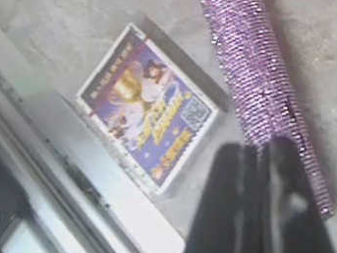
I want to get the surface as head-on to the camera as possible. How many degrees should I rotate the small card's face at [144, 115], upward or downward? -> turn it down by 7 degrees
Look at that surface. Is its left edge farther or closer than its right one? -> farther
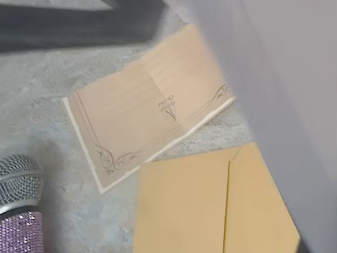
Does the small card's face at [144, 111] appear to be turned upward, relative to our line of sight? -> yes
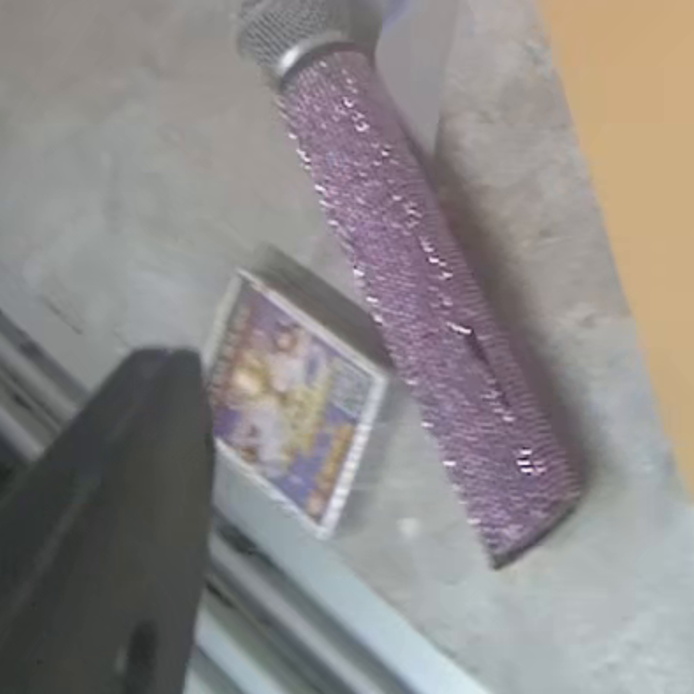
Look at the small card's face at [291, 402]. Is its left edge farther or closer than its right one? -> farther
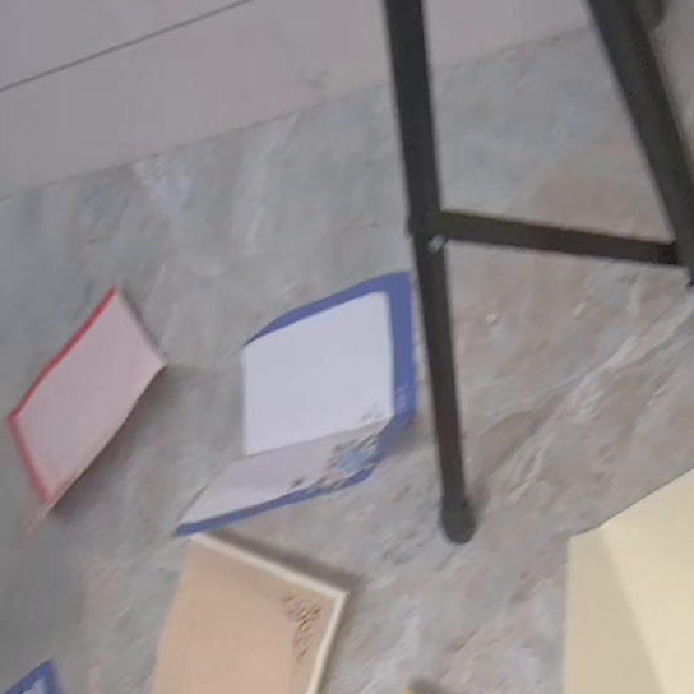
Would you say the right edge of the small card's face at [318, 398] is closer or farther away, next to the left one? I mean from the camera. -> closer
